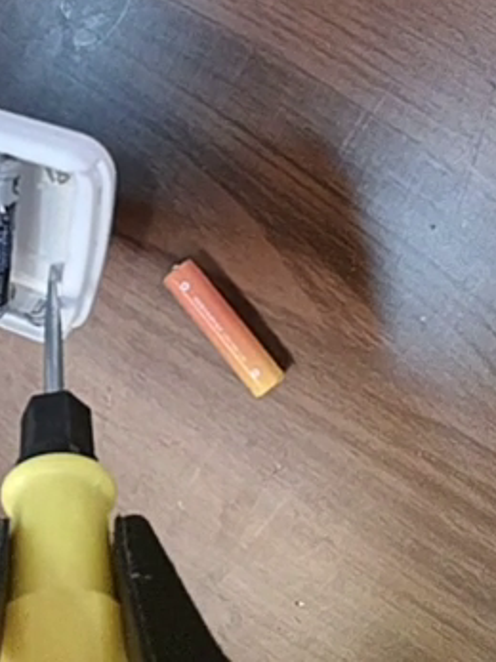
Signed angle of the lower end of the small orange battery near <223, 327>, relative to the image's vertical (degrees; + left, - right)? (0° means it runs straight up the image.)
-40
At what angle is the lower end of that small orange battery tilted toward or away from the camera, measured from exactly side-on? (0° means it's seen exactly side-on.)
2° toward
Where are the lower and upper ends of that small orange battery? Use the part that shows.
<272, 387> and <173, 268>
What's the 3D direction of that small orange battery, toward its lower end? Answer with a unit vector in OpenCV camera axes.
x=0.64, y=0.76, z=-0.01
